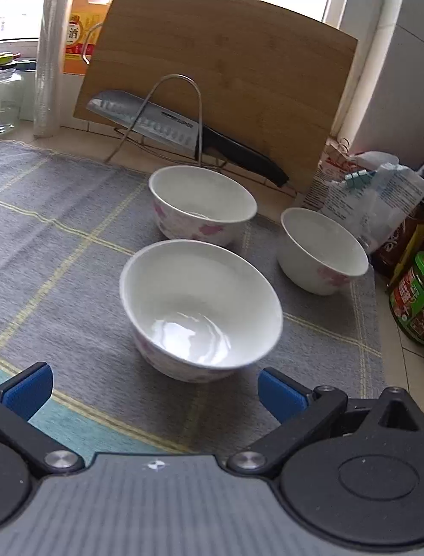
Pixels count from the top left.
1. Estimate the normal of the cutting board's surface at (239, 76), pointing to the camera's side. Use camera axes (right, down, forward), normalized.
x=-0.12, y=0.34, z=-0.93
